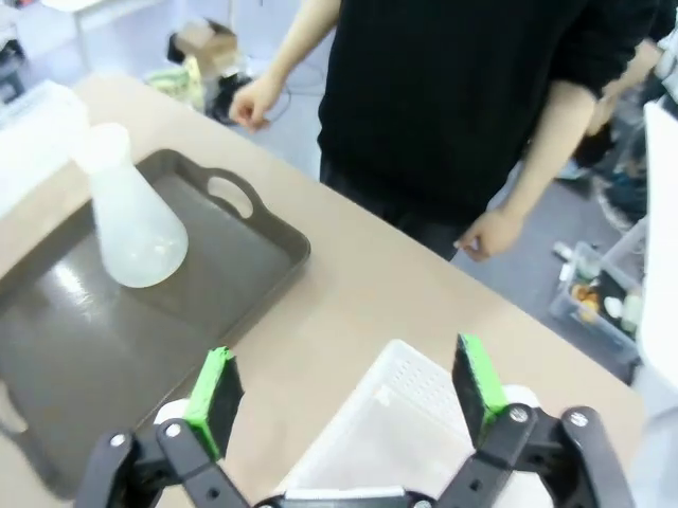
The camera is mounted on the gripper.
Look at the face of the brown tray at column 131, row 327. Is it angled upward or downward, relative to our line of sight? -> Upward.
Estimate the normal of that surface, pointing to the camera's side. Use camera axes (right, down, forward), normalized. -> [0.10, -0.56, -0.82]
